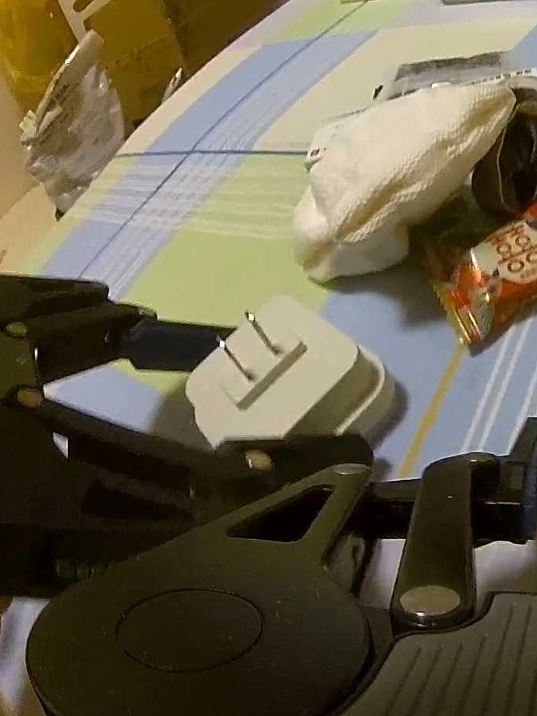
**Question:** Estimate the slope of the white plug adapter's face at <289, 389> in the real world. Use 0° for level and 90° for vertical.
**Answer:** 5 degrees

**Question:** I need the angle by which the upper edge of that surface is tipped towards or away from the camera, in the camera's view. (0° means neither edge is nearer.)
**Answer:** away from the camera by 40 degrees

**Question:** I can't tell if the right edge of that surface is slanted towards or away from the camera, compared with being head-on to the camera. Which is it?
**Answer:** towards the camera

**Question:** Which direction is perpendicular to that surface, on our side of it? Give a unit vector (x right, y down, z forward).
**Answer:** x=-0.42, y=-0.62, z=-0.66

